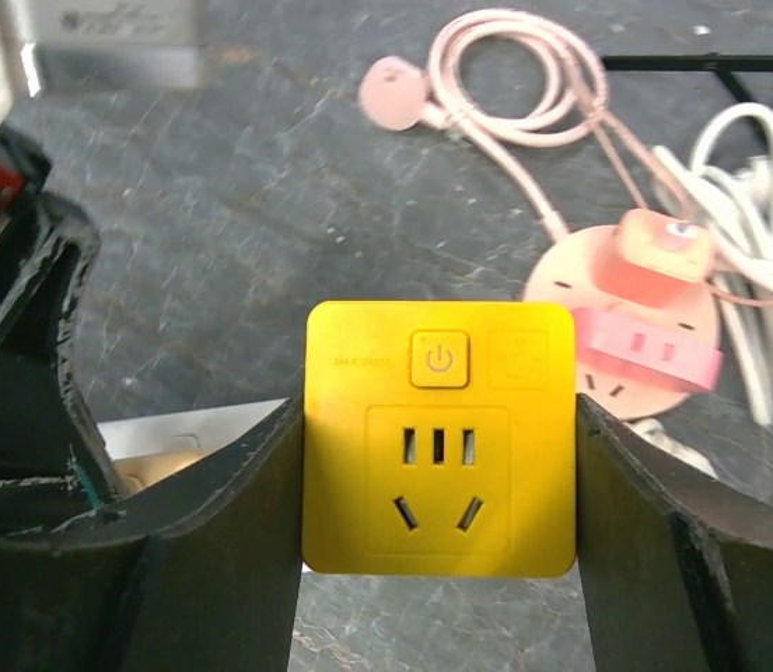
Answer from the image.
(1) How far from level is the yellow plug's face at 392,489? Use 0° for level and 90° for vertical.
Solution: 16 degrees.
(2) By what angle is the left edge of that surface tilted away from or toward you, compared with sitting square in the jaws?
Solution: 1 degree away.
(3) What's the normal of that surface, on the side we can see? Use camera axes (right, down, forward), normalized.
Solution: [-0.12, 0.02, -0.99]
